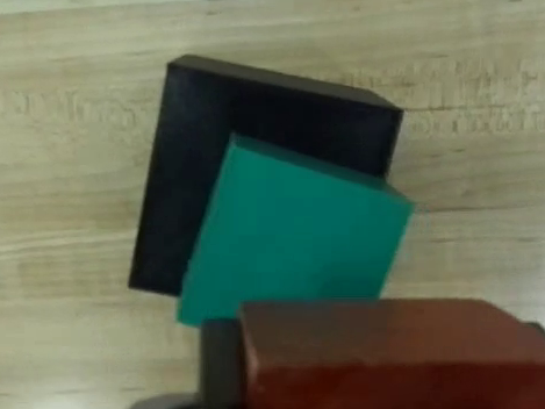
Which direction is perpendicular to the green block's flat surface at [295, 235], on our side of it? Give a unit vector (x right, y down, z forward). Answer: x=0.03, y=0.15, z=-0.99
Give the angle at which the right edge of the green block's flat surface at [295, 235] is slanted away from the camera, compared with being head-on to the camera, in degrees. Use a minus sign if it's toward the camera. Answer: 3
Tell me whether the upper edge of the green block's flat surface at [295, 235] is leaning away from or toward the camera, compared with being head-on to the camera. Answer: toward
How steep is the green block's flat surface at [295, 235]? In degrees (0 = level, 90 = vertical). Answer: 3 degrees
